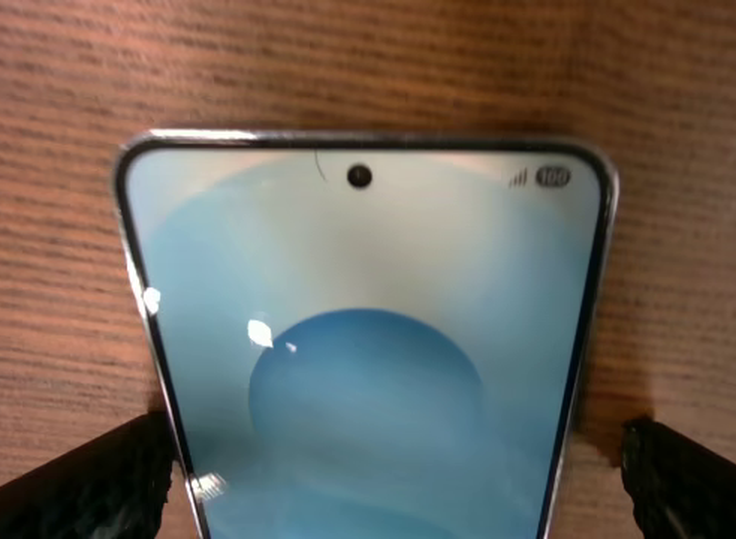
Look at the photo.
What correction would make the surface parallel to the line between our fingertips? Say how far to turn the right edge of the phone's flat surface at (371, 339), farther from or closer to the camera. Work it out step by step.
Normal (right, down, forward): x=-0.06, y=0.39, z=-0.92
Line between the fingertips: x=1.00, y=0.01, z=-0.08
Result: Turn it closer to the camera by 1 deg

